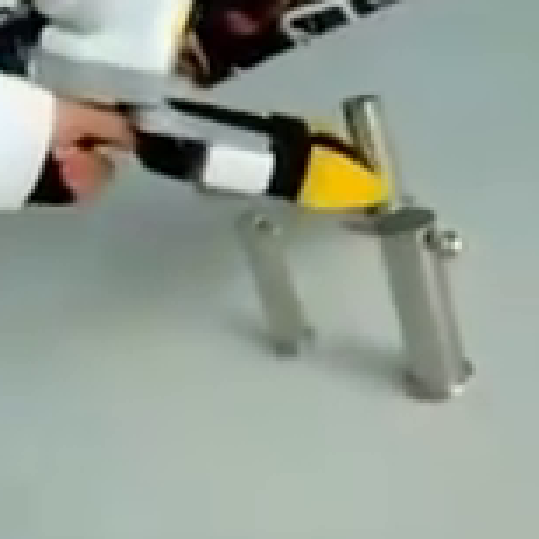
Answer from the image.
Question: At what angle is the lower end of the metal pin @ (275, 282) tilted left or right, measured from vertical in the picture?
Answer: 17° right

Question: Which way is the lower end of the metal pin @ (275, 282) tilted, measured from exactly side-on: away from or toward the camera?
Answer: Away from the camera

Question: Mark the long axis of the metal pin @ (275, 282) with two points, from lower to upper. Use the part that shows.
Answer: (297, 354) and (252, 209)

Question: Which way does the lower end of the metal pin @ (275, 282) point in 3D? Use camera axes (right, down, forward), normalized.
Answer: x=0.27, y=0.86, z=0.44

